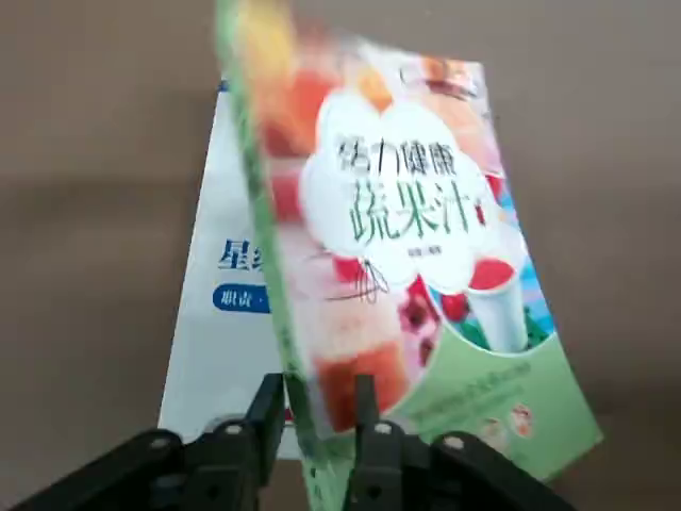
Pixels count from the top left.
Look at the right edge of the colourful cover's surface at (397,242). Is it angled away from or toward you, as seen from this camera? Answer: Away.
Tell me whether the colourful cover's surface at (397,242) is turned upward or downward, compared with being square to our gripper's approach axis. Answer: Up.
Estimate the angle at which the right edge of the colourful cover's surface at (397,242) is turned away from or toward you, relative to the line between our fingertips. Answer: Away by 31 degrees.
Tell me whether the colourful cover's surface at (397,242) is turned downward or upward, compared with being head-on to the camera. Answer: Up.
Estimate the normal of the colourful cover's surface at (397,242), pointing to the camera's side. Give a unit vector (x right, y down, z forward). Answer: (0.50, -0.29, -0.81)
